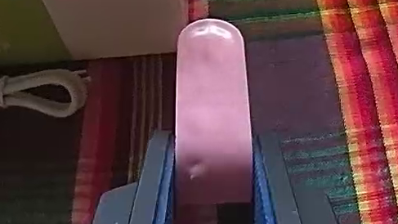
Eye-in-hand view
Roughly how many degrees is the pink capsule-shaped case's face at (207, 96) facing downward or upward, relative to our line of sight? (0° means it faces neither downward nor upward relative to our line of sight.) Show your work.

Normal (right, down, forward): [-0.07, -0.50, -0.86]
Result: 32° upward

